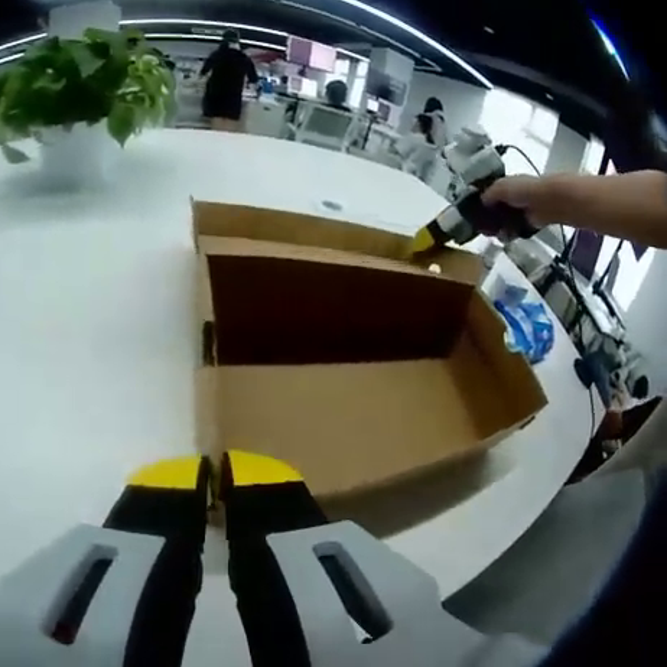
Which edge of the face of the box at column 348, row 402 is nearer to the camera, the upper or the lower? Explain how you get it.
Normal (right, down, forward): [0.35, -0.69, -0.63]
Result: the lower edge
